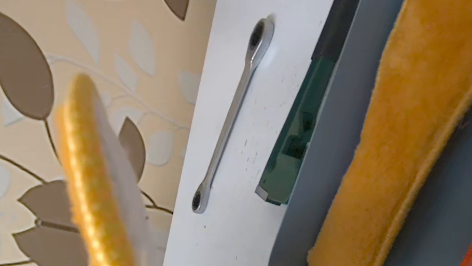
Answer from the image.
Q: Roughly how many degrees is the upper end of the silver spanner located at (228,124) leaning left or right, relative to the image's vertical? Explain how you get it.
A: Ends: upper (268,16); lower (195,212)
Result: 20 degrees right
